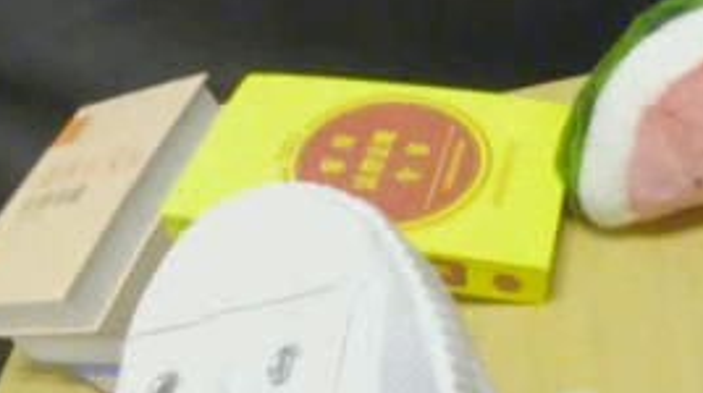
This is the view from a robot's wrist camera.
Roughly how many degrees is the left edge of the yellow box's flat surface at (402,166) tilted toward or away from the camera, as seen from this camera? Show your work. Normal (right, down, forward): x=-0.15, y=-0.65, z=-0.75
Result: Away from the camera by 8°
